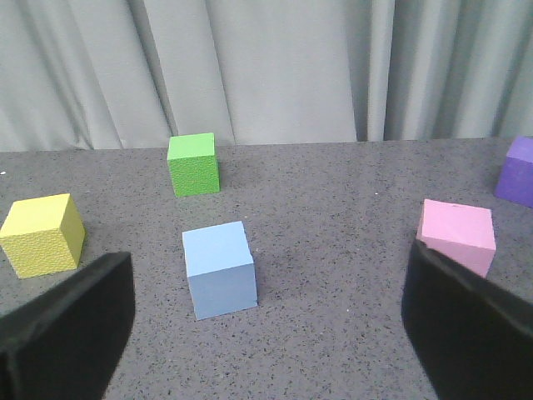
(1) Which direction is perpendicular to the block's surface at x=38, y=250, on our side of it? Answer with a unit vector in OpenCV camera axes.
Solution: [0.23, 0.58, -0.78]
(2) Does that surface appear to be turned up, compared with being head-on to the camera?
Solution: nope
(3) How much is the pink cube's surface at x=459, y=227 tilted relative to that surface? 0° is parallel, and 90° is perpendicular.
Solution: 90 degrees
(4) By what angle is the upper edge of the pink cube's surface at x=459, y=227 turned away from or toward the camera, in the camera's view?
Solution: away by 51 degrees
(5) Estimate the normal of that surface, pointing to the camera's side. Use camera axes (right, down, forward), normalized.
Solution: [-0.05, -0.79, -0.61]
